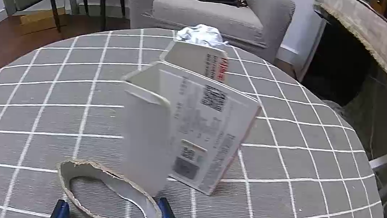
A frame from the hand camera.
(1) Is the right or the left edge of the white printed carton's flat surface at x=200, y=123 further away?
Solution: Left
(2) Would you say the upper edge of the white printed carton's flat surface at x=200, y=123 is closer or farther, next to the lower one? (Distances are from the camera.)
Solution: Closer
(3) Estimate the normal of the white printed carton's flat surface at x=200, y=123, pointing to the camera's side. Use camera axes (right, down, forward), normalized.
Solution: x=-0.30, y=0.50, z=-0.81
